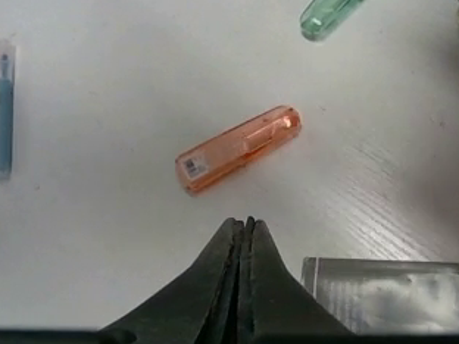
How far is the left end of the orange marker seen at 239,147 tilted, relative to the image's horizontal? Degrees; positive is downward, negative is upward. 29
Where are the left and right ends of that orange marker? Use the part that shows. 178,180 and 298,114
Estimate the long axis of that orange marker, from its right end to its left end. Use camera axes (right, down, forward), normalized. x=-0.87, y=0.49, z=0.02
